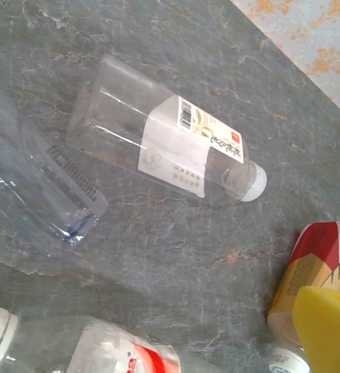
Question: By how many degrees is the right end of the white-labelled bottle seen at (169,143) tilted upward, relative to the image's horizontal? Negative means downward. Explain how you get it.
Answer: Ends: right (262,190); left (77,98)
Result: -27

